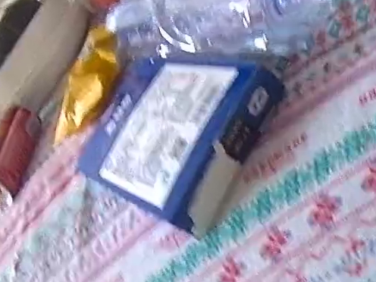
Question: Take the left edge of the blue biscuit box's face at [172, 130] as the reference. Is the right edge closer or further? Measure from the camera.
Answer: Closer.

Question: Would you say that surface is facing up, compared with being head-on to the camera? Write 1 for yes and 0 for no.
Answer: 1

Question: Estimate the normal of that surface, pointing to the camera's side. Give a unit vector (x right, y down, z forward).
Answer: [-0.70, -0.50, -0.50]

